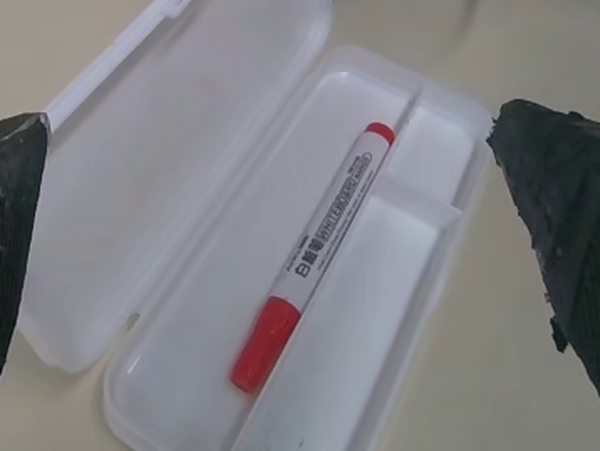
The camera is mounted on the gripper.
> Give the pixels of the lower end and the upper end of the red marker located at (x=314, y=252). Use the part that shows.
(x=241, y=389) and (x=382, y=123)
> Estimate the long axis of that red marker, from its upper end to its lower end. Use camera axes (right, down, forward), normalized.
[-0.43, 0.75, -0.51]
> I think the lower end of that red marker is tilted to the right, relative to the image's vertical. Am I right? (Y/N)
N
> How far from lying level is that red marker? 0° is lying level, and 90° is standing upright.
1 deg
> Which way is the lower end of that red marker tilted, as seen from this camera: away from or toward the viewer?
Toward
